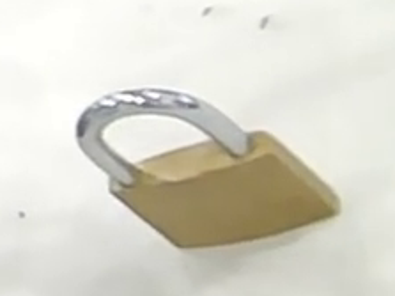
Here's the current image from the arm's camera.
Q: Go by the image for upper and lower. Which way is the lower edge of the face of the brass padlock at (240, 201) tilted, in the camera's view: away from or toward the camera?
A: Away.
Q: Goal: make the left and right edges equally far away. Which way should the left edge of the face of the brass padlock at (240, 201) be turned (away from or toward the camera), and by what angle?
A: Turn it toward the camera by 4°.
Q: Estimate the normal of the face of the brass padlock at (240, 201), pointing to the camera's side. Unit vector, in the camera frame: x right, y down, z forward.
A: [-0.05, 0.71, -0.70]
